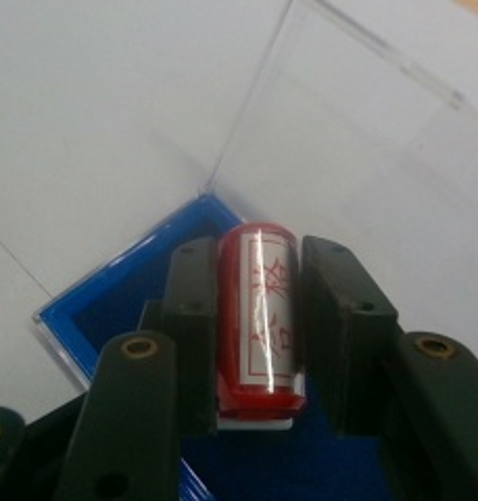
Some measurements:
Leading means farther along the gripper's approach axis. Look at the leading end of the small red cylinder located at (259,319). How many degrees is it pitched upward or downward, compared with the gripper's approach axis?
up by 49 degrees
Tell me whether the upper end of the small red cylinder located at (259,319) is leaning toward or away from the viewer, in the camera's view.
away
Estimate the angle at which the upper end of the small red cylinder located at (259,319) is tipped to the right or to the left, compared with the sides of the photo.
left by 1 degree
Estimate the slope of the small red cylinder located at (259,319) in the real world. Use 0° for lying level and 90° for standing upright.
4 degrees
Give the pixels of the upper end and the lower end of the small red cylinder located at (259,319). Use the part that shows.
(257,224) and (261,420)
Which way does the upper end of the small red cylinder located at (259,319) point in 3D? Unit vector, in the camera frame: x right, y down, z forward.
[0.00, -0.92, 0.40]
